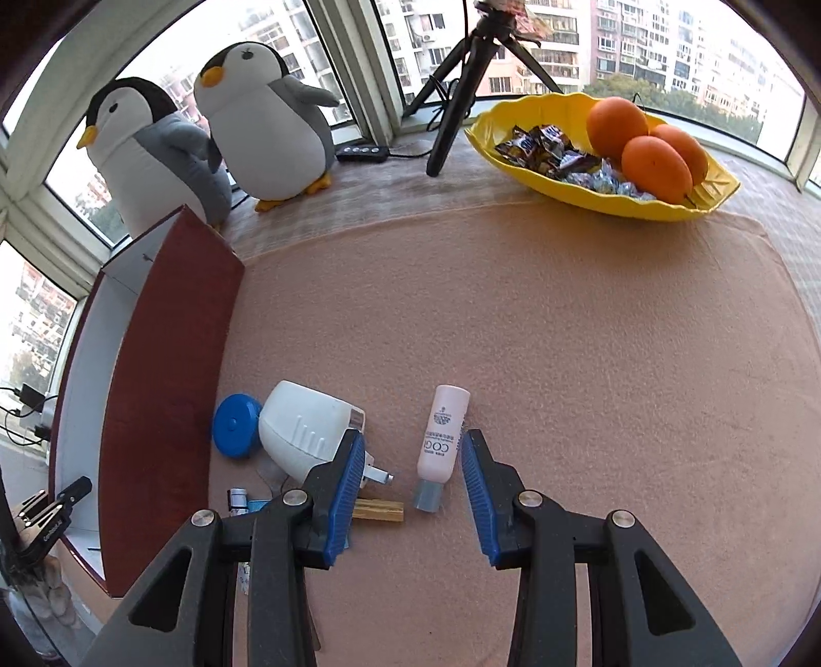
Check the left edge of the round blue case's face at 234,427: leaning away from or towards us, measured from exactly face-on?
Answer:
Away from us
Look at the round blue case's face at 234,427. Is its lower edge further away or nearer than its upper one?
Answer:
Nearer
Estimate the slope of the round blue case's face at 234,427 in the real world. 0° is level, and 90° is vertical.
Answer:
1°
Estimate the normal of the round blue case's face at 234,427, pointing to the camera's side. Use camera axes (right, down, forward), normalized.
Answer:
(-0.21, -0.46, -0.86)
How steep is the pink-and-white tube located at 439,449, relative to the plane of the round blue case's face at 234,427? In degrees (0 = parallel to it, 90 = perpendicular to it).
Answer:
6°
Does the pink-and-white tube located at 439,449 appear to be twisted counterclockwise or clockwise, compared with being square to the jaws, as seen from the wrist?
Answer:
Clockwise
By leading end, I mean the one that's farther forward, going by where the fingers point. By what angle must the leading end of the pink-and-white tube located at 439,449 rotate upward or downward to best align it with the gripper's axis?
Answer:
Turn it 60° downward
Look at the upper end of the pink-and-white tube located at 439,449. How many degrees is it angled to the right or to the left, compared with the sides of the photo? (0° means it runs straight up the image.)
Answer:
11° to the right
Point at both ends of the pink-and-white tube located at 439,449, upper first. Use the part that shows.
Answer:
451,385 and 426,512
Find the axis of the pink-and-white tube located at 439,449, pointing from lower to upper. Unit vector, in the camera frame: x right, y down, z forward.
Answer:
(0.20, -0.92, 0.32)
